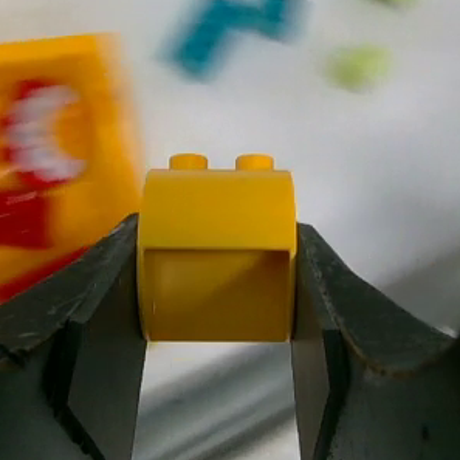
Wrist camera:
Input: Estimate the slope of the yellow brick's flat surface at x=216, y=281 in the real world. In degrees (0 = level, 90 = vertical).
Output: 35 degrees
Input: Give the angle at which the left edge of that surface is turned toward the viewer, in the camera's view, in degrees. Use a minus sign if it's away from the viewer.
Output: 0
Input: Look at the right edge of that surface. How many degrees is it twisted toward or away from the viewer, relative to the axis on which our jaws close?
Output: 3 degrees away from the viewer
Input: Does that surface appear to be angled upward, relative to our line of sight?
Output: nope
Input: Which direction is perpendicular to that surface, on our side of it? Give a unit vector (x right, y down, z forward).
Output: [0.03, 0.32, -0.95]
